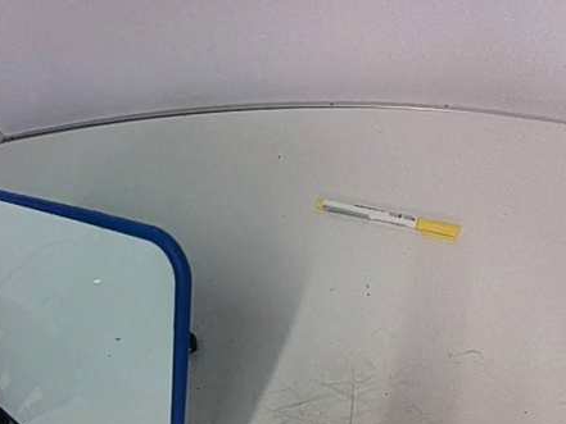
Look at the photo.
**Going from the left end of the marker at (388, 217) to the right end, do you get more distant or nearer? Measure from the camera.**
Nearer

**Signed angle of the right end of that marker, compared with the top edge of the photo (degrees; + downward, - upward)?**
13

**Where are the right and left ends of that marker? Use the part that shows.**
(459, 234) and (316, 203)

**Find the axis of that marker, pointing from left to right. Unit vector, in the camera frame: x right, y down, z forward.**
[0.90, 0.16, -0.41]

